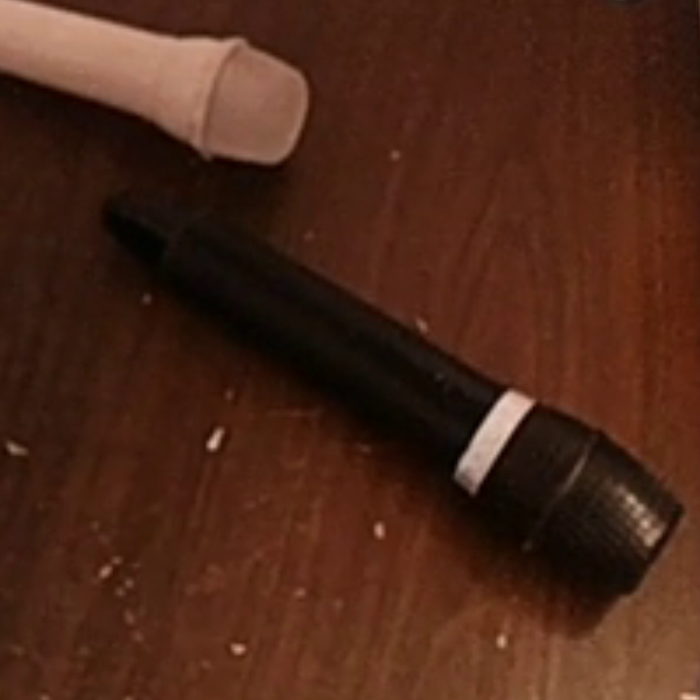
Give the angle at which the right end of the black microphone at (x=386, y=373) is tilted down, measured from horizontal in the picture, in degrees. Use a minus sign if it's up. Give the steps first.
Ends: right (x=658, y=554); left (x=107, y=202)
Result: 33
